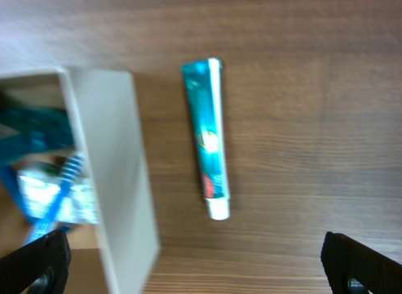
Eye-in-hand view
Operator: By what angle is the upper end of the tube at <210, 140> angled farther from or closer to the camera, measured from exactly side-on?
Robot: 6 degrees closer to the camera
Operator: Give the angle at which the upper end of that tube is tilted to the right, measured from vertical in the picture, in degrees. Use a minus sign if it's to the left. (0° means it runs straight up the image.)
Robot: -7
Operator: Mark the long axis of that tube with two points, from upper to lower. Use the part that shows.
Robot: <200, 59> and <219, 220>
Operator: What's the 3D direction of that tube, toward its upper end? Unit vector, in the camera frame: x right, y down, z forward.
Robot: (-0.12, -0.99, -0.11)
